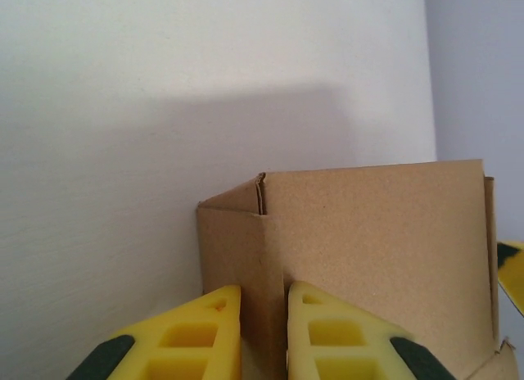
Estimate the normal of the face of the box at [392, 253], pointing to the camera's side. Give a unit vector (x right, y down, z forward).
x=0.61, y=-0.04, z=-0.79
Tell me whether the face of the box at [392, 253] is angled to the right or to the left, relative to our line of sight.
to the right
